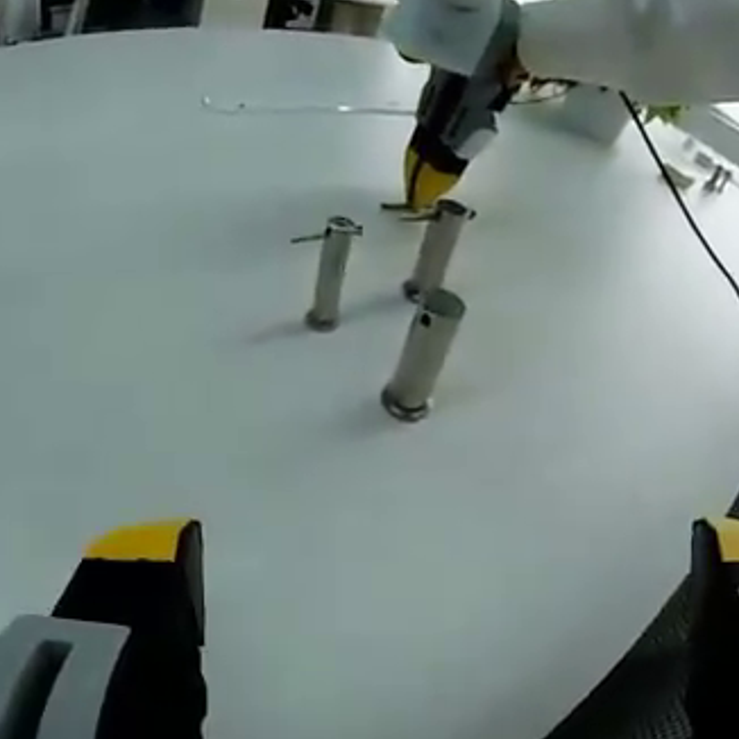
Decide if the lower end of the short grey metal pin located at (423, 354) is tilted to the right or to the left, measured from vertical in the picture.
to the left

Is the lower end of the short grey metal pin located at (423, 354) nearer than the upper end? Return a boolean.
false

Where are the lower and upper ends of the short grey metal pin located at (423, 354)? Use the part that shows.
(399, 418) and (447, 290)

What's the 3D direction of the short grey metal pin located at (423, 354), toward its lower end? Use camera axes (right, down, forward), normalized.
[-0.19, 0.68, 0.71]

